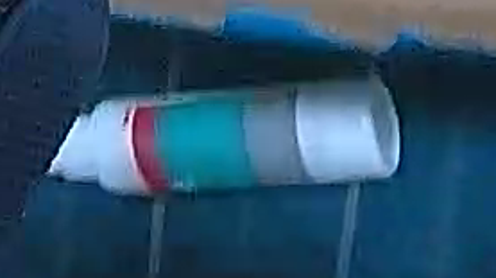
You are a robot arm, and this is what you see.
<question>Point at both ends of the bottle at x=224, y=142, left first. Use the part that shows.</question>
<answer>x=47, y=151 and x=400, y=125</answer>
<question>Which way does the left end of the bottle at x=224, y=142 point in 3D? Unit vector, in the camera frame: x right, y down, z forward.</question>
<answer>x=-0.92, y=0.10, z=0.39</answer>
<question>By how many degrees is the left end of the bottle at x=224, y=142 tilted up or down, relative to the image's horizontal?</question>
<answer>4 degrees down.</answer>
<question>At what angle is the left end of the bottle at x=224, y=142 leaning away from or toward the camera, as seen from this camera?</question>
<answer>25 degrees away.</answer>
